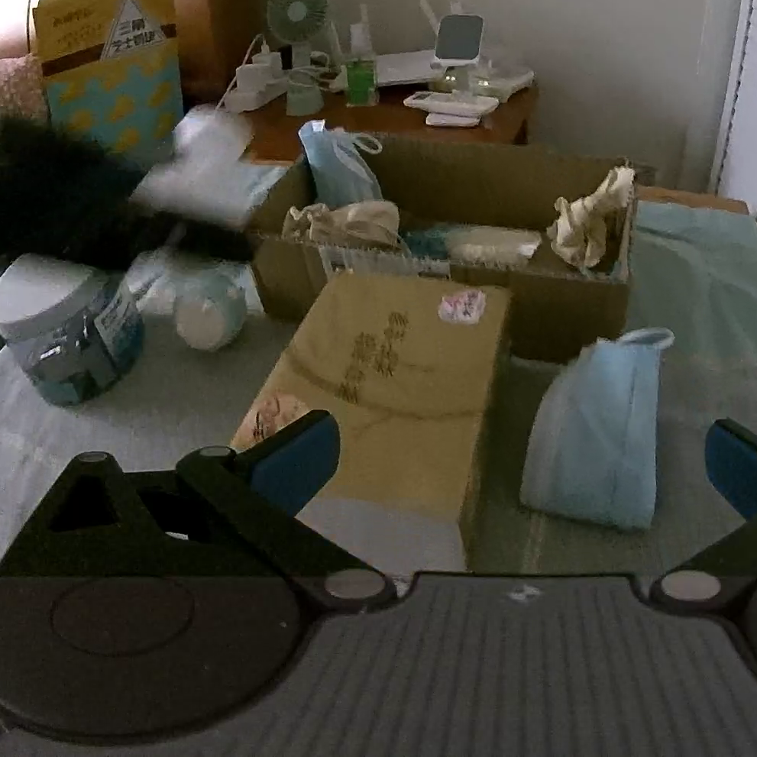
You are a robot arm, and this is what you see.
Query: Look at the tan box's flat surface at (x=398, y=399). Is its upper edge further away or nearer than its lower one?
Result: Further away.
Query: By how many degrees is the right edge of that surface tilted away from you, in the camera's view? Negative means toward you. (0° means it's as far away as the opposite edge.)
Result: -7
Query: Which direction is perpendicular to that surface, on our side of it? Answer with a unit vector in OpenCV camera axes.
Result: (-0.12, -0.68, -0.72)
